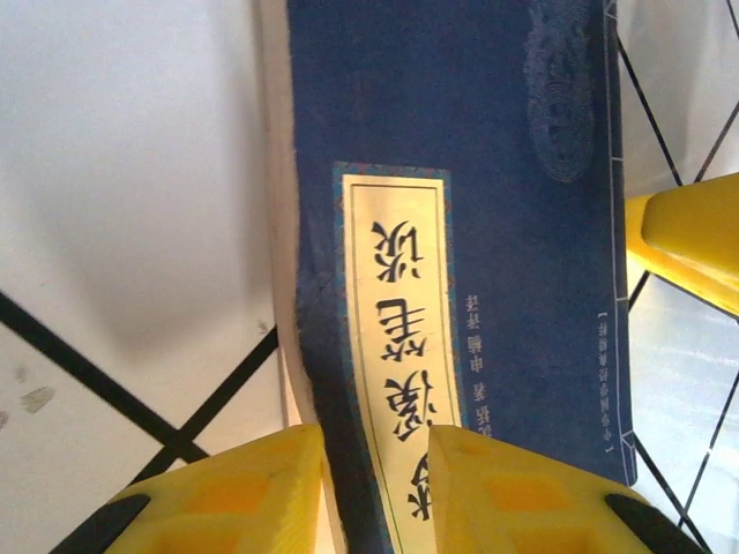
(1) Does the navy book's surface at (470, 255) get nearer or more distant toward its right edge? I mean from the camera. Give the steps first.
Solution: Normal (right, down, forward): [0.53, -0.01, -0.85]
Result: more distant
